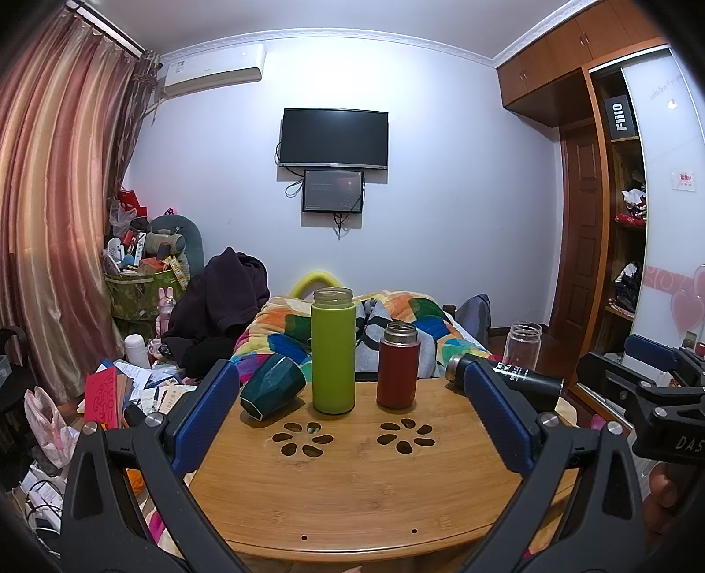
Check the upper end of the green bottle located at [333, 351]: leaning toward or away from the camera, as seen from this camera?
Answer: Toward
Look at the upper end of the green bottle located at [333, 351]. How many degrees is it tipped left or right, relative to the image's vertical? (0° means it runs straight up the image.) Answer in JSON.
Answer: {"direction": "left", "degrees": 1}
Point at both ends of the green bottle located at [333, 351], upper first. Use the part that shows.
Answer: [332, 287] and [334, 414]
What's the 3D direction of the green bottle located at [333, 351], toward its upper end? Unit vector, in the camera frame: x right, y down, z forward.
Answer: x=0.01, y=-0.99, z=-0.15
